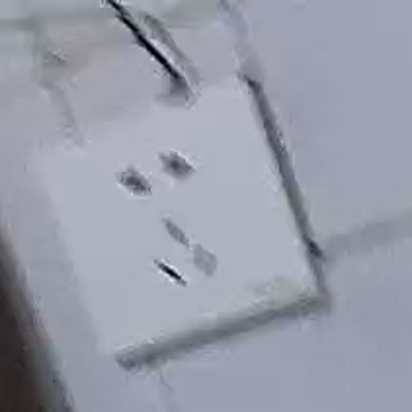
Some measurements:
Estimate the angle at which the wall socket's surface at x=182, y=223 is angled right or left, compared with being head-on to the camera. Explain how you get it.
Normal (right, down, forward): (-0.40, -0.03, -0.91)
Result: 25° left
